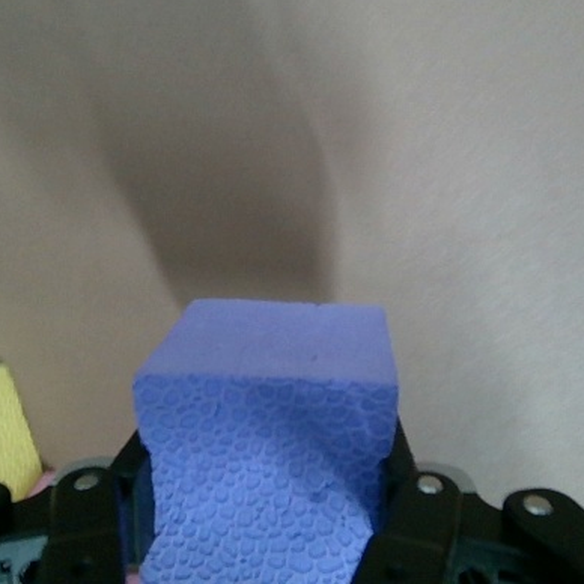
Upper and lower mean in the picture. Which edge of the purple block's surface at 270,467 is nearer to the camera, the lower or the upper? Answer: Upper
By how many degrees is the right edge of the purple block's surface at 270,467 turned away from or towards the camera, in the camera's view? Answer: Towards by 5°
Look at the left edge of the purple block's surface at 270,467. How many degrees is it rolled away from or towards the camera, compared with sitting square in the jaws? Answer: Away by 1°
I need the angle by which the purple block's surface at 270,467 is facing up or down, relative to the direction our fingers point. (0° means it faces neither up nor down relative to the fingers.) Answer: Down by 6°
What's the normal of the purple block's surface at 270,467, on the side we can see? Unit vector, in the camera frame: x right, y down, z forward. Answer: (-0.05, 0.30, -0.95)
